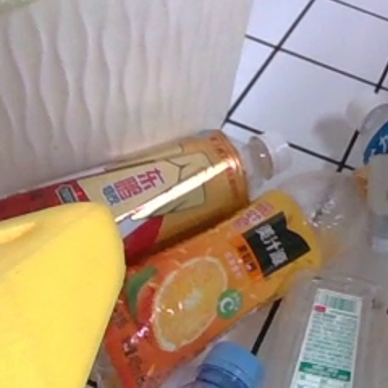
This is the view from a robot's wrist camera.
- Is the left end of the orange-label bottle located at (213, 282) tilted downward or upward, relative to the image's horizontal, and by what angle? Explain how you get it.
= Ends: left (106, 360); right (305, 215)
Result: downward by 36 degrees
